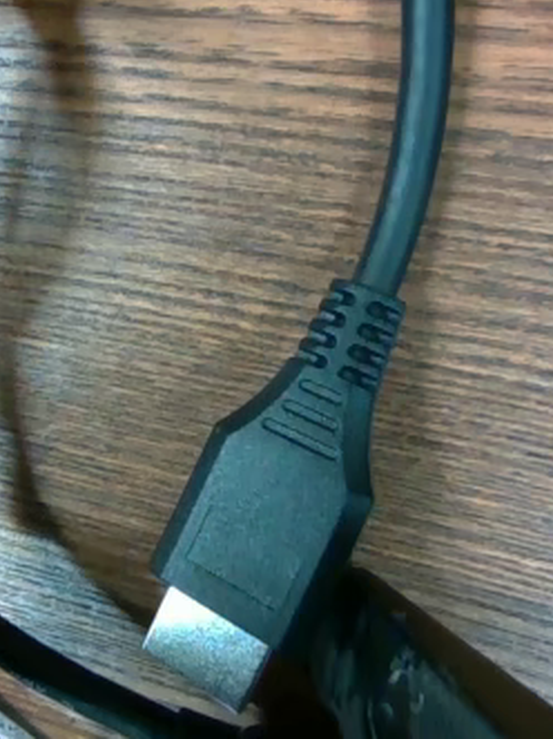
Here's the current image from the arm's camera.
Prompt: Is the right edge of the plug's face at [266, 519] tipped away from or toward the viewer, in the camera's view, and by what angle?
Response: toward by 7 degrees

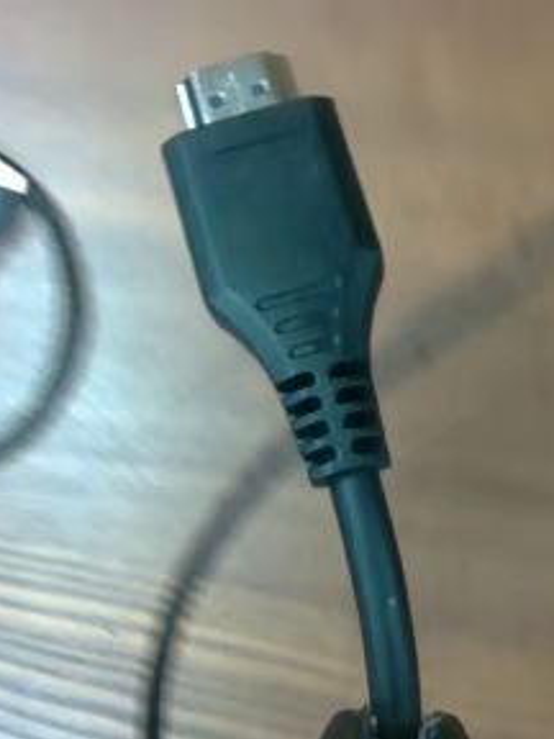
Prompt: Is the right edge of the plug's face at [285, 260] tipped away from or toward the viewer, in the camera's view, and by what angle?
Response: toward by 8 degrees

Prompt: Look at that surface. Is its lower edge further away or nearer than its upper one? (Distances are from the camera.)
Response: nearer

